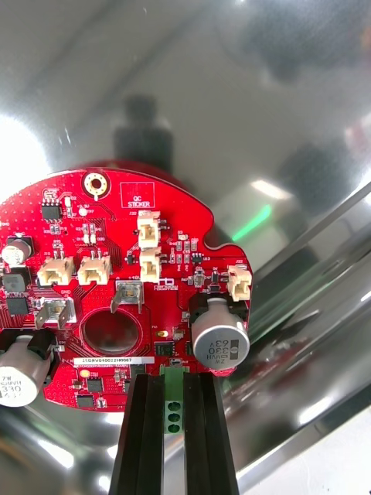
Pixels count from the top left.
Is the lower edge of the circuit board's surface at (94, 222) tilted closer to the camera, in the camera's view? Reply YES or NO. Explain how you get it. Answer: Normal (right, down, forward): (0.09, 0.37, -0.93)
Result: NO
